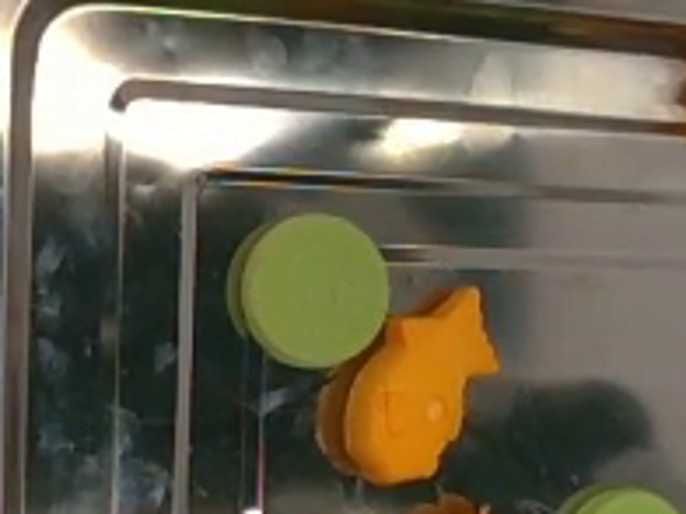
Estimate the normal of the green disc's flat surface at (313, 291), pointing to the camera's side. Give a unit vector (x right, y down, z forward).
(0.39, -0.08, -0.92)
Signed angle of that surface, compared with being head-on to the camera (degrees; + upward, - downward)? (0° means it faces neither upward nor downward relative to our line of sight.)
3
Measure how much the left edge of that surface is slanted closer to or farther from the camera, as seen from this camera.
22 degrees closer to the camera
